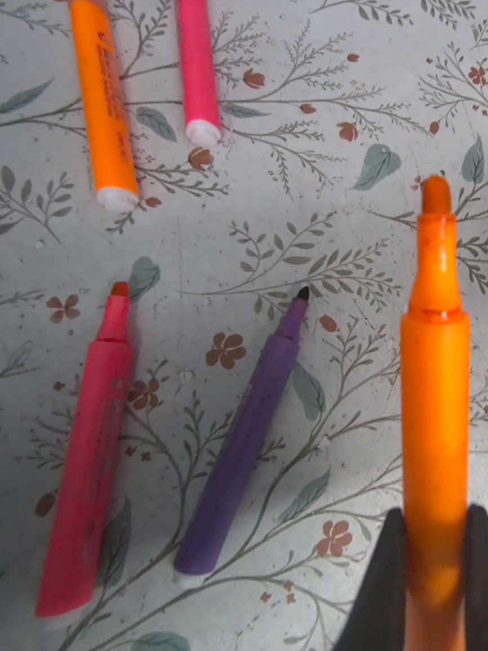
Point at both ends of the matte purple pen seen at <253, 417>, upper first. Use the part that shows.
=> <306, 287> and <184, 587>
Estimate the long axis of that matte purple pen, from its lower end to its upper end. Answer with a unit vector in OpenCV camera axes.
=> x=0.39, y=-0.92, z=0.09
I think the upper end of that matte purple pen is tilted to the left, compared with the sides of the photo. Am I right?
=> nope
